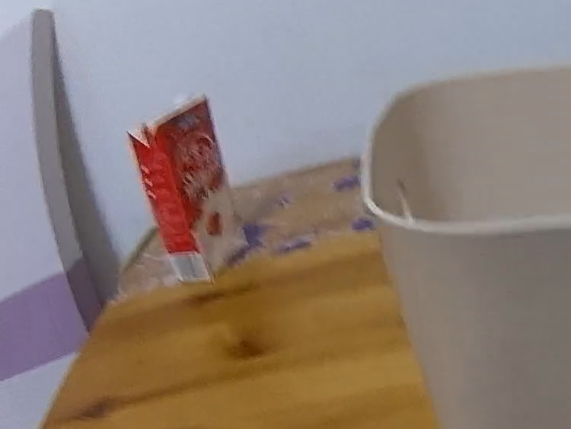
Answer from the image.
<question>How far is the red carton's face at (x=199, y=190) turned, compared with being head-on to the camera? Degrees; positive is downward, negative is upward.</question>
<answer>-5</answer>
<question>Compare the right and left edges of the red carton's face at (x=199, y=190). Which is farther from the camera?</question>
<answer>Right</answer>
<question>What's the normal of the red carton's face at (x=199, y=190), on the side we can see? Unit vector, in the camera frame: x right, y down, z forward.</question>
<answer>(0.80, -0.02, -0.60)</answer>
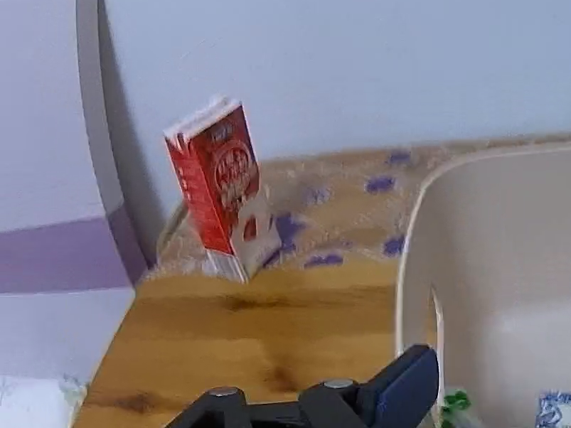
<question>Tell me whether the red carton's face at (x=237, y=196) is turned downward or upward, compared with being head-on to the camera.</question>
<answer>Down</answer>
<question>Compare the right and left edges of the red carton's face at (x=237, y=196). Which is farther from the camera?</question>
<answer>Right</answer>
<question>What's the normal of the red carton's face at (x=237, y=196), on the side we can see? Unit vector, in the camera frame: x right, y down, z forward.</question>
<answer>(0.76, 0.13, -0.63)</answer>
